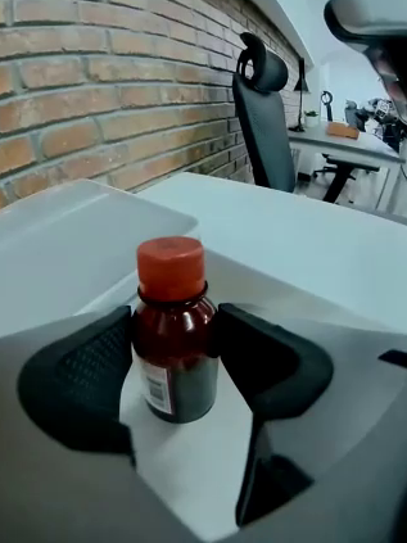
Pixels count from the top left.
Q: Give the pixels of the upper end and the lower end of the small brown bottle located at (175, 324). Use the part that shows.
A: (171, 237) and (179, 423)
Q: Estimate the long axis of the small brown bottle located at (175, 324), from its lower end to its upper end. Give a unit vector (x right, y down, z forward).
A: x=-0.01, y=-0.95, z=-0.31
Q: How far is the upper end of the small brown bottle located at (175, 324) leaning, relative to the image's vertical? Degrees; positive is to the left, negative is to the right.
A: 2
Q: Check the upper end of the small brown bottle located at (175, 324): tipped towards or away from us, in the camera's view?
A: towards
